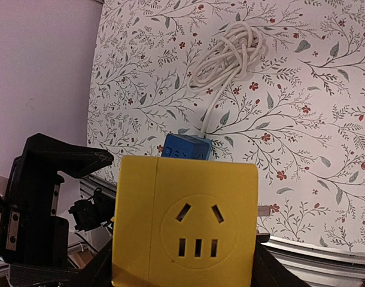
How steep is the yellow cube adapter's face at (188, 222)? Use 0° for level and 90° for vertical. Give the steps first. Normal (right, down, forward): (0.04, -0.27, -0.96)
Up: (-0.56, 0.04, -0.83)
Result: 40°
